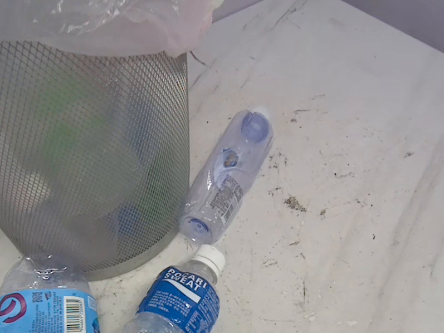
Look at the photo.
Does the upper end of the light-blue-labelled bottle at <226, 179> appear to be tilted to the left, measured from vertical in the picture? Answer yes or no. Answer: No.
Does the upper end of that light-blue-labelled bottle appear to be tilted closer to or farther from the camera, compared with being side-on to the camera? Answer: Farther from the camera.
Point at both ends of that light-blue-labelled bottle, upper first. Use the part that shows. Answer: <265, 109> and <192, 241>
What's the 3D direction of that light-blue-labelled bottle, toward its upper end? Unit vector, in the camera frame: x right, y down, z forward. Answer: (0.40, -0.62, 0.68)
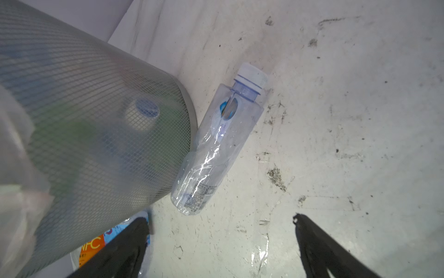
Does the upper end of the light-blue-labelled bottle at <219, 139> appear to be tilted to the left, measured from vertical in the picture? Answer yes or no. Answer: No.
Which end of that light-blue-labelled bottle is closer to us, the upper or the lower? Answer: The upper end.
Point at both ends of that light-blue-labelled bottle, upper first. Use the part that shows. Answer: <257, 68> and <181, 212>
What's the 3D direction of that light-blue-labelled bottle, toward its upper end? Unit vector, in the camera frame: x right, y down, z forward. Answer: (0.48, -0.84, -0.26)
